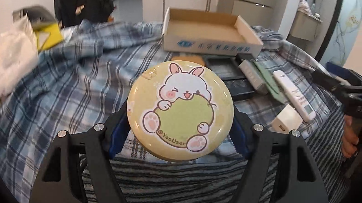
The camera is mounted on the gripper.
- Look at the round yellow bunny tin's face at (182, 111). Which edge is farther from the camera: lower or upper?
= the upper edge
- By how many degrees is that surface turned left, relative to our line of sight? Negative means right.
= -4
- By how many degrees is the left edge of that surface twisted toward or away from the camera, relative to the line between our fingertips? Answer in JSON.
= {"direction": "toward", "degrees": 1}
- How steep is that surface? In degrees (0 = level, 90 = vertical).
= 18°
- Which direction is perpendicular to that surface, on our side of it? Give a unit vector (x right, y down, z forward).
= [0.05, -0.32, -0.95]
